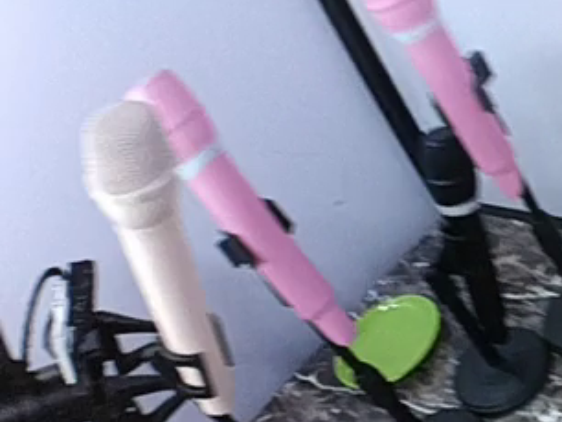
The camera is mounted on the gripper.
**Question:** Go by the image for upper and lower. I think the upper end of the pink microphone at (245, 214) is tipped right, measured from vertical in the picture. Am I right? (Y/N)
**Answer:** N

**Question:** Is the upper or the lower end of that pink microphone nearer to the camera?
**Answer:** upper

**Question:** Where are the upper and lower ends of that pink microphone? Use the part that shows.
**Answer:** (151, 76) and (348, 345)

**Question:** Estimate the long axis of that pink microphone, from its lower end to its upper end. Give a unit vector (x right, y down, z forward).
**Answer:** [-0.59, -0.78, -0.20]

